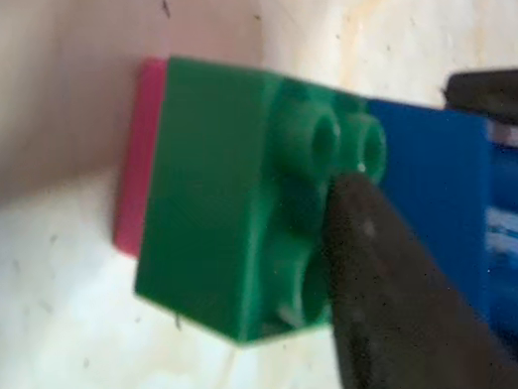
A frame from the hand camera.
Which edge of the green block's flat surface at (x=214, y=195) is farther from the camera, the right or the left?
the left edge
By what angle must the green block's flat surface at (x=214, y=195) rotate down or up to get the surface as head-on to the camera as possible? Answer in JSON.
{"turn": "down", "degrees": 5}
